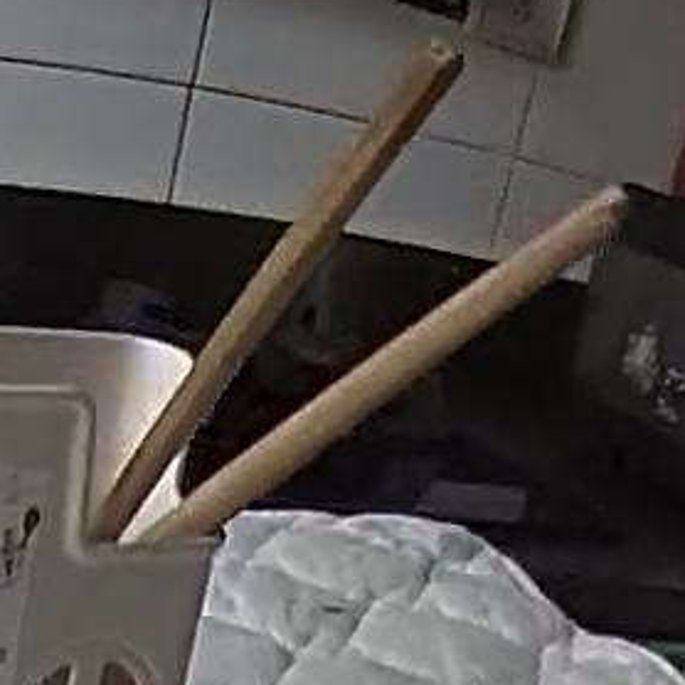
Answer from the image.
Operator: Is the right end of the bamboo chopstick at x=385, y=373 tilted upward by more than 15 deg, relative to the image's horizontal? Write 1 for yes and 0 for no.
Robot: 1
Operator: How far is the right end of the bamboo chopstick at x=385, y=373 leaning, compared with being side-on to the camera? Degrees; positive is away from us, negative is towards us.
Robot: -4
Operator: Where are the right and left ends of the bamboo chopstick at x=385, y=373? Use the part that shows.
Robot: x=628, y=199 and x=147, y=558
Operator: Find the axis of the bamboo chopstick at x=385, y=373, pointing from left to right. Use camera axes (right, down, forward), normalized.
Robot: [0.78, -0.62, -0.08]
